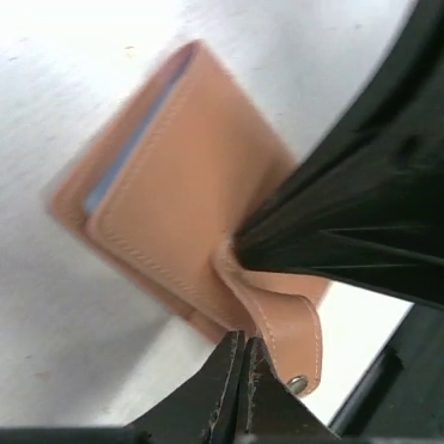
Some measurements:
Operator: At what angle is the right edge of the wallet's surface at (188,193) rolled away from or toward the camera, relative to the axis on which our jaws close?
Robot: 43° away from the camera
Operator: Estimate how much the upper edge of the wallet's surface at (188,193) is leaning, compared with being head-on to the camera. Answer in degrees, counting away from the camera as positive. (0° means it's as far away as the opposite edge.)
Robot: 3
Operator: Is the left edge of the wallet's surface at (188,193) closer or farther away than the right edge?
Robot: Closer
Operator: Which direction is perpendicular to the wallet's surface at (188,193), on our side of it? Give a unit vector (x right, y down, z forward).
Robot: [0.61, 0.00, -0.79]
